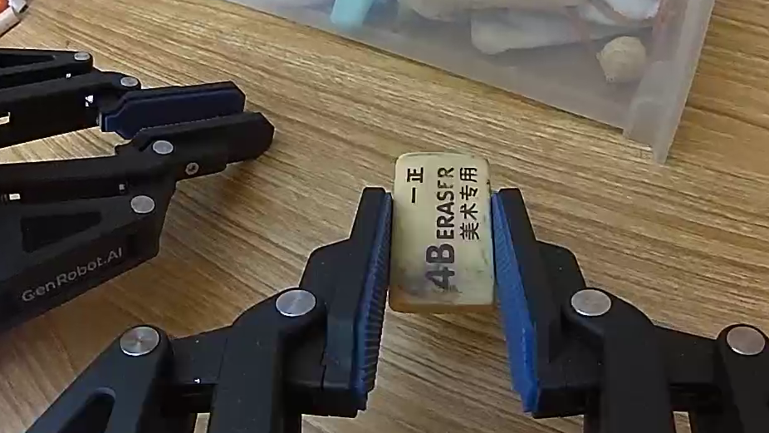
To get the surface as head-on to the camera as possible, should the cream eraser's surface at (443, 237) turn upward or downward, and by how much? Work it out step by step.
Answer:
Normal (right, down, forward): x=-0.09, y=-0.40, z=-0.91
Result: Turn it down by 21 deg.
